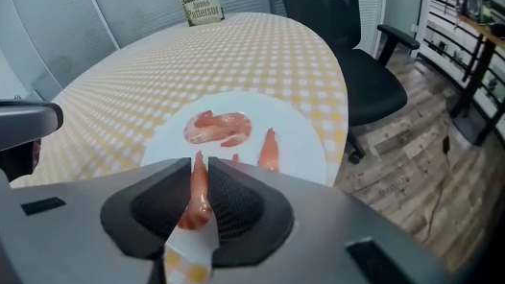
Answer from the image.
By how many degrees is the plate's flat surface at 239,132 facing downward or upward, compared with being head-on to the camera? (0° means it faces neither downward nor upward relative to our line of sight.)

up by 33 degrees

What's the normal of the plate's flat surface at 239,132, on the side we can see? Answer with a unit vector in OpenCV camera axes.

[-0.04, -0.49, -0.87]

